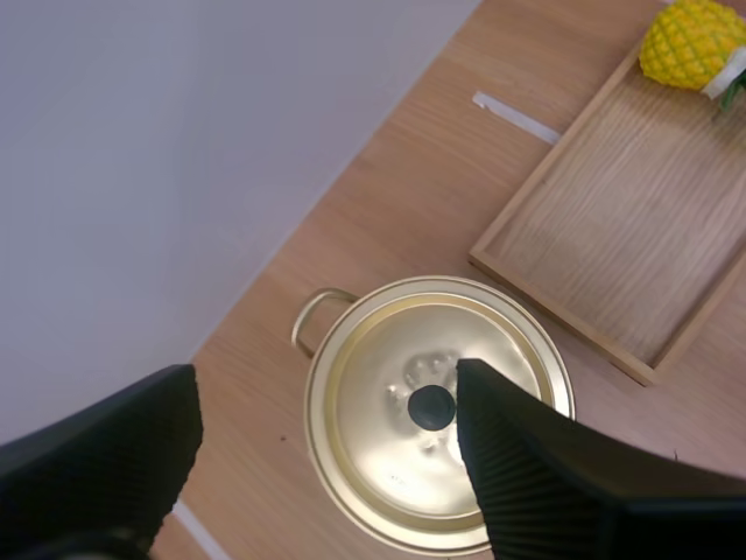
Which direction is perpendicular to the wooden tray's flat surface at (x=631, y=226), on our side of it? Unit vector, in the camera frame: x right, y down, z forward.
(-0.24, -0.23, -0.94)
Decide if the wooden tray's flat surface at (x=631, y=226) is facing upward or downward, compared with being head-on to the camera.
upward
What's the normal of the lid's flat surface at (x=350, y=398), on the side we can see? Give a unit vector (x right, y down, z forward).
(-0.24, -0.22, -0.95)
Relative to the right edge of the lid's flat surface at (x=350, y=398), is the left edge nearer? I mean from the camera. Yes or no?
no
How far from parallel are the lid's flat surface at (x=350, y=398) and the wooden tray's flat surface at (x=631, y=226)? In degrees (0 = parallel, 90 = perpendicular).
1°
